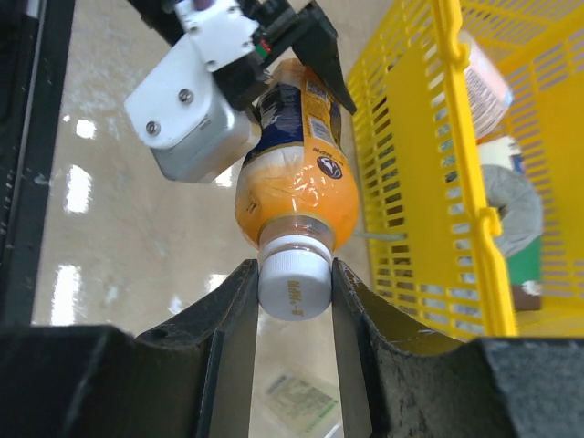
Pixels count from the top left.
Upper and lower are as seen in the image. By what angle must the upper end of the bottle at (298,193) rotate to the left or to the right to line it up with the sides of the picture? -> turn it left by 1 degree
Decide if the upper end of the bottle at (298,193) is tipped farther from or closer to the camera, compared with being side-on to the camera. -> farther
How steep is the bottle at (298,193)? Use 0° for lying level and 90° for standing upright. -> 27 degrees
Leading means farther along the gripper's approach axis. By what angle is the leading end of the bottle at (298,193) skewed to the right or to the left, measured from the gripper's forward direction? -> right by 1 degree
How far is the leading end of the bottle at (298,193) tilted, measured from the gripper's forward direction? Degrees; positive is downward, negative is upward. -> -1
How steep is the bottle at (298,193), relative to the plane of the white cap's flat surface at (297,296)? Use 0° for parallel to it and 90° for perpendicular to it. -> 72 degrees
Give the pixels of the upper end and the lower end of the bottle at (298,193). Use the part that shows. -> (300,59) and (296,320)
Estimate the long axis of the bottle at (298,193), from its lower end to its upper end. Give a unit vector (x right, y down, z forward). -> x=0.02, y=-0.77, z=0.64
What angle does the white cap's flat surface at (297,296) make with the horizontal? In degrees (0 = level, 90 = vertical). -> 46 degrees
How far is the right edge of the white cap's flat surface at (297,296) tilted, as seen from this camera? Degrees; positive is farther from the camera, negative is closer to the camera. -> -1
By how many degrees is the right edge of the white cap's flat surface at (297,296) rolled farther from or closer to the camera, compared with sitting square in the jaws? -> 0 degrees
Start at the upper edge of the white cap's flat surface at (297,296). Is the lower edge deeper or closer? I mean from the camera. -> deeper
